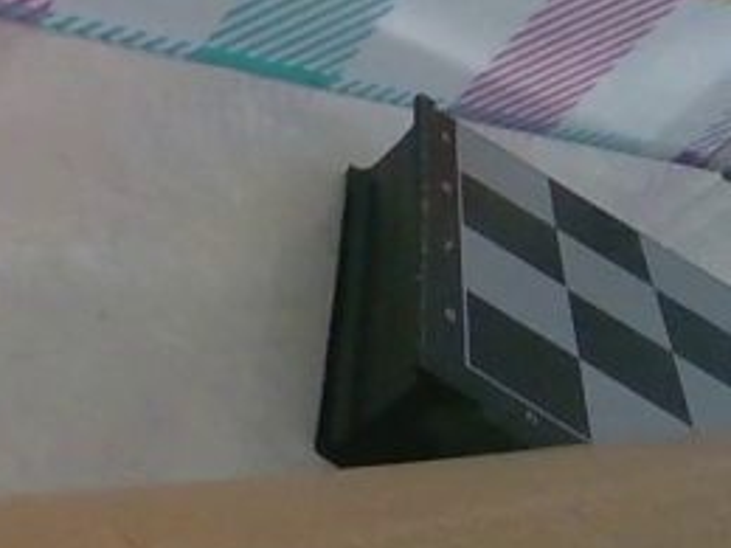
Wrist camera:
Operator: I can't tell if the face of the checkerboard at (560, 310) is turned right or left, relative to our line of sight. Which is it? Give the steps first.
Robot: Normal (right, down, forward): x=0.62, y=-0.65, z=-0.44
Result: right
